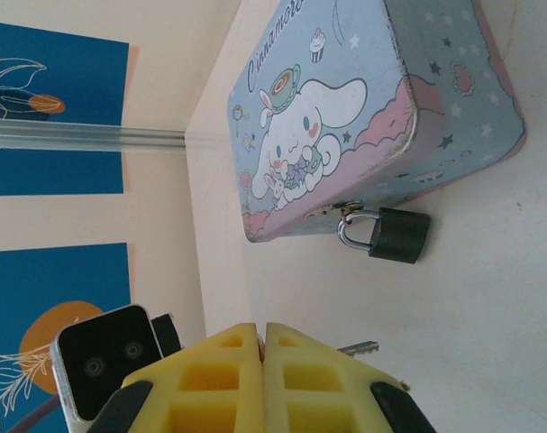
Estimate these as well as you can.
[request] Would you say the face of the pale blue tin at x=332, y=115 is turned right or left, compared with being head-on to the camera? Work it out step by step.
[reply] Normal (right, down, forward): x=-0.88, y=0.06, z=-0.46
Result: Left
